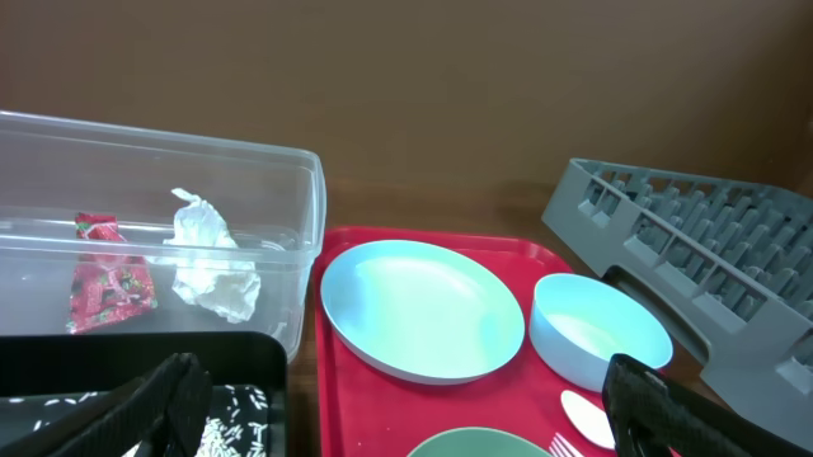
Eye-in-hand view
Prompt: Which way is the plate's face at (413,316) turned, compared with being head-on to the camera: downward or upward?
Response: Up

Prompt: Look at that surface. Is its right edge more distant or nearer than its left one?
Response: More distant

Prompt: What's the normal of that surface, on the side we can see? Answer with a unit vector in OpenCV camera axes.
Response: (0.20, -0.86, -0.48)

